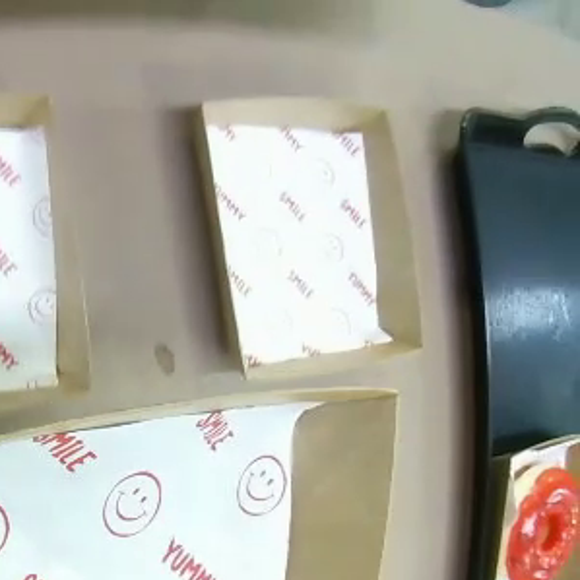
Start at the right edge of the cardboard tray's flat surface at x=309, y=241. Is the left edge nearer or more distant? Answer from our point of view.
nearer
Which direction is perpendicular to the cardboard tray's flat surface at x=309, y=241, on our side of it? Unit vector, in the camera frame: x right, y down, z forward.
(0.55, -0.02, -0.84)
